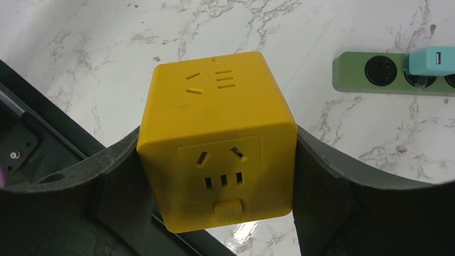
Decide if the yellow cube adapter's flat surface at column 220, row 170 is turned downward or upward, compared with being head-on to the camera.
down
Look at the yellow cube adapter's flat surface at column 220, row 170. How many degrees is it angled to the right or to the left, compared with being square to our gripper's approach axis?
right by 6°
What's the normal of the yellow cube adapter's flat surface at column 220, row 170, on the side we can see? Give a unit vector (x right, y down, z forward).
x=0.11, y=0.59, z=-0.80
